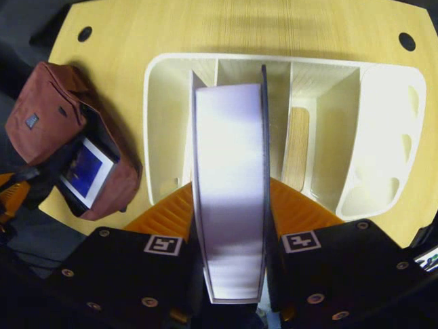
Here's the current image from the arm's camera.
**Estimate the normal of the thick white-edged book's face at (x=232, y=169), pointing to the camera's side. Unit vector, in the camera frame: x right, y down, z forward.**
(-0.09, 0.12, -0.99)

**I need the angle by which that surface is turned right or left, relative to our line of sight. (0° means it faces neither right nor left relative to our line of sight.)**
left by 2 deg

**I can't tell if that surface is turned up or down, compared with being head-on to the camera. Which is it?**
down

